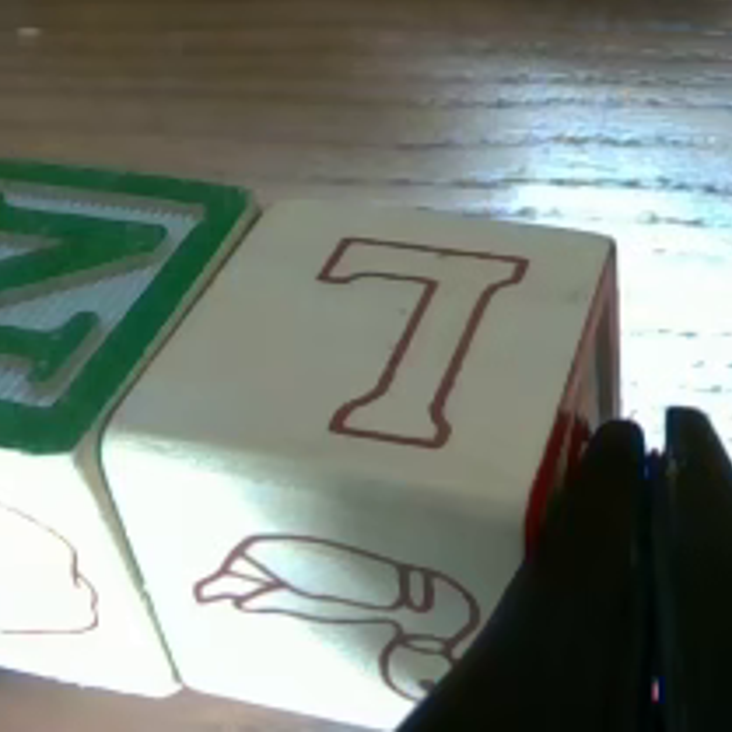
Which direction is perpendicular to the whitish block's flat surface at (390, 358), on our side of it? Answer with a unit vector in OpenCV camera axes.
x=-0.14, y=-0.66, z=-0.74
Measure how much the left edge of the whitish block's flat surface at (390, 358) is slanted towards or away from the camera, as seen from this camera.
10 degrees away
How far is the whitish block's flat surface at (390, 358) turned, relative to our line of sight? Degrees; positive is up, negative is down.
42
